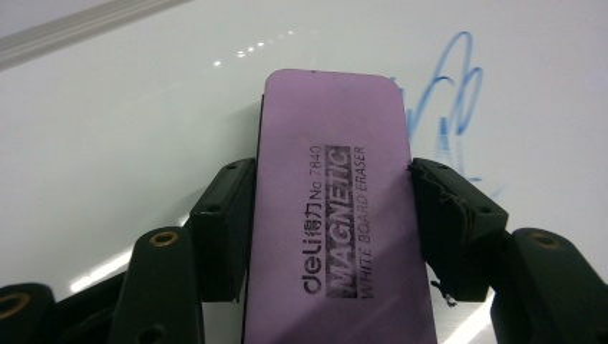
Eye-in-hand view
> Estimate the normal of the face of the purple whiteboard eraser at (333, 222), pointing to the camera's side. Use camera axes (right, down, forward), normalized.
x=0.07, y=-0.40, z=-0.92
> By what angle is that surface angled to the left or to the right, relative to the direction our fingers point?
Right by 5°
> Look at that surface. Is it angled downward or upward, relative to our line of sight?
Up
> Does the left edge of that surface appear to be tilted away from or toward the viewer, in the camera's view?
Toward
